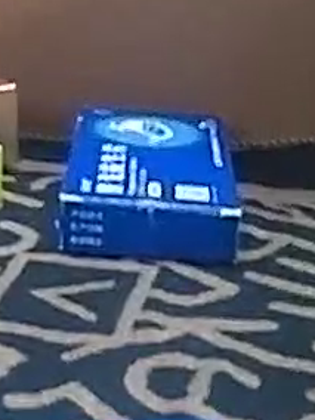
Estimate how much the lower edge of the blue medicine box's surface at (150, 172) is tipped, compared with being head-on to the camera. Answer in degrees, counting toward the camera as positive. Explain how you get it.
Normal (right, down, forward): (0.07, -0.89, -0.44)
Result: 66
